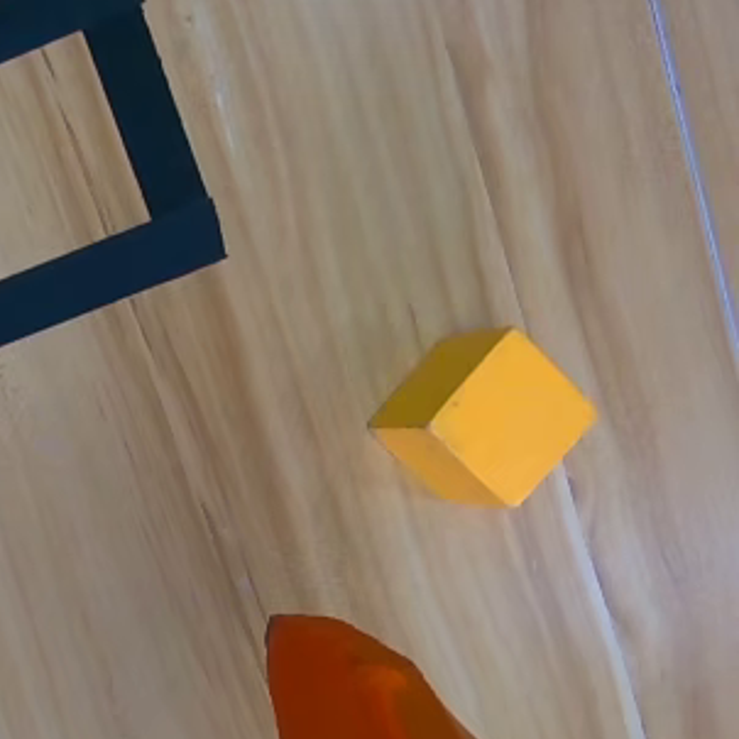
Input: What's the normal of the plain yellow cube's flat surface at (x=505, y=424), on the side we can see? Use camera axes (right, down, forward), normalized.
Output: (0.40, -0.05, -0.91)
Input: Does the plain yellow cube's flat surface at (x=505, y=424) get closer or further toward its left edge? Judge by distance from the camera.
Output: closer
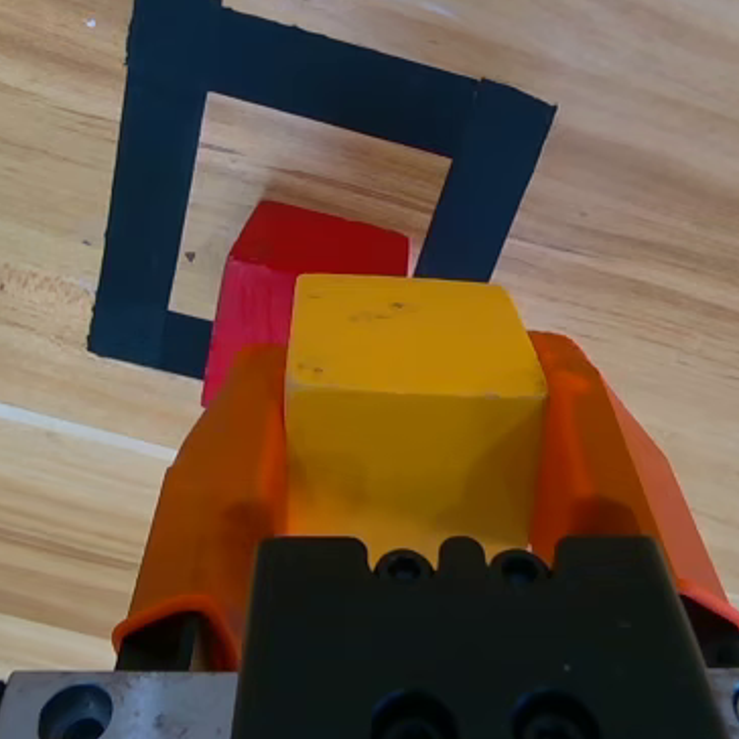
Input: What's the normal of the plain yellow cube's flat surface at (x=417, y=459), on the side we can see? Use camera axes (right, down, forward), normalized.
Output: (0.01, 0.51, -0.86)
